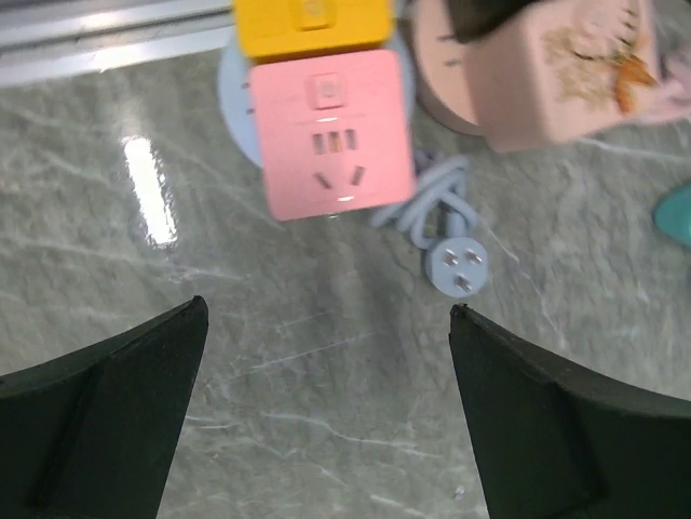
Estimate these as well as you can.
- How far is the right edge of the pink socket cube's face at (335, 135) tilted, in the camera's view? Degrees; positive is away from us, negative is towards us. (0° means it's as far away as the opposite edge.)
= 3
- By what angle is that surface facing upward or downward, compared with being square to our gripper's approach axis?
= up by 36 degrees
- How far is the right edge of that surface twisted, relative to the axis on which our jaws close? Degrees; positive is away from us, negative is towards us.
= 4
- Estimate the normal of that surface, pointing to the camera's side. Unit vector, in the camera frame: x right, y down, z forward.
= (0.07, 0.25, -0.97)
